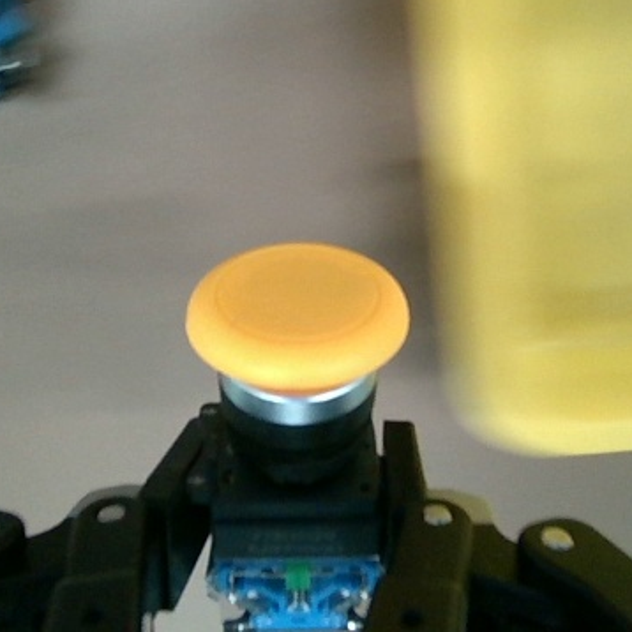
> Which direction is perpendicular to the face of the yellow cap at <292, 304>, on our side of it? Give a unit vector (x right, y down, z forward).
(-0.05, -0.71, -0.71)
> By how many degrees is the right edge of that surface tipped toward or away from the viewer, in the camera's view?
Toward by 6 degrees.
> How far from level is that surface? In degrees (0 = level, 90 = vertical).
80 degrees.
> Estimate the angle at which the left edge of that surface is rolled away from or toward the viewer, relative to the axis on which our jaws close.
Away by 1 degree.
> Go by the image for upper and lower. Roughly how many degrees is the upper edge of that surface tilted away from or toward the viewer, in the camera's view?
Away by 46 degrees.
